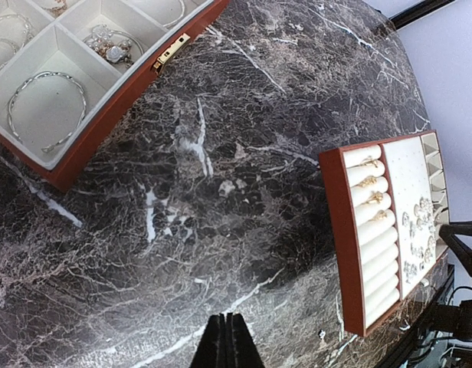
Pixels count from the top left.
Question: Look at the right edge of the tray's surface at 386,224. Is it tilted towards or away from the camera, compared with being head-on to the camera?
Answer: Away

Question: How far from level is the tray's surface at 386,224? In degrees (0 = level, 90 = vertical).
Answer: 6 degrees

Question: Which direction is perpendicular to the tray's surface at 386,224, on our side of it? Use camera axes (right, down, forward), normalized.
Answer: x=0.41, y=-0.09, z=-0.91

